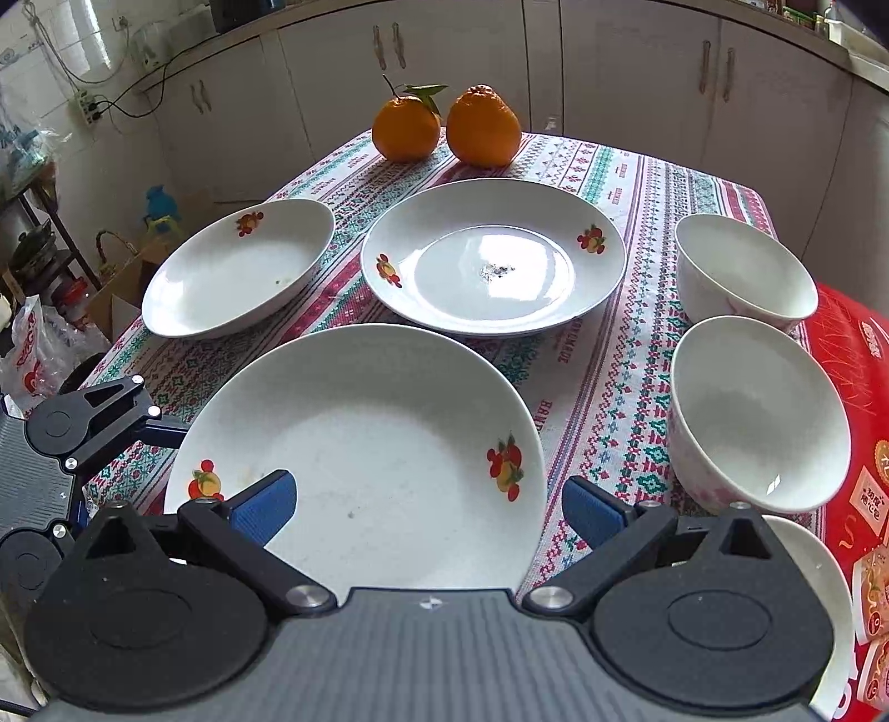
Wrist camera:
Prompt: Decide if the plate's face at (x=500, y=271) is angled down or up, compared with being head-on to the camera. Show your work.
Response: Normal (right, down, forward): [-0.11, -0.66, -0.74]
Result: Up

